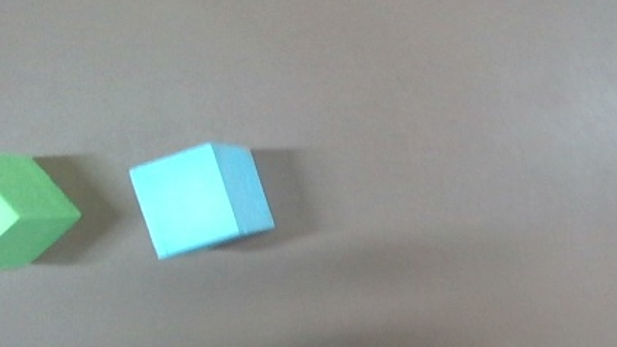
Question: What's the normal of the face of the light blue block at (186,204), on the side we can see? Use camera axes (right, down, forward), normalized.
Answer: (-0.32, -0.02, -0.95)

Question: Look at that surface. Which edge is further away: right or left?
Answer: The left edge

